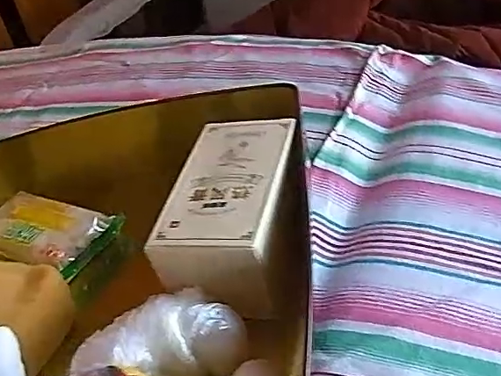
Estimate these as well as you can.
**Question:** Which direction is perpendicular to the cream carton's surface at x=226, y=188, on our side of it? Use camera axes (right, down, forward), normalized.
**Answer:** (-0.22, -0.77, -0.60)

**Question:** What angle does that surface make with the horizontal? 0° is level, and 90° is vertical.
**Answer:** 3°

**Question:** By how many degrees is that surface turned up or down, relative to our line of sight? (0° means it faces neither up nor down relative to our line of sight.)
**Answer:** 52° up

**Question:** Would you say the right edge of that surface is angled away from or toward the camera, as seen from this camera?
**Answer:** toward

